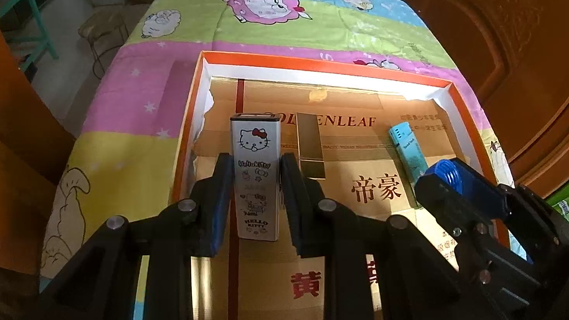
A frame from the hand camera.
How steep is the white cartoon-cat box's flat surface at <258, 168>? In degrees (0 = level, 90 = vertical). 49°
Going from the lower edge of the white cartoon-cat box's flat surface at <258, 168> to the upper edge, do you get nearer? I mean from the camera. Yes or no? yes
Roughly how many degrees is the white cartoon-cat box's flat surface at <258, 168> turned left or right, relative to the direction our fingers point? left by 8°
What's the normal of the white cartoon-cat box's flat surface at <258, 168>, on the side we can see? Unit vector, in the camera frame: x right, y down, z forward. x=-0.01, y=0.36, z=-0.93
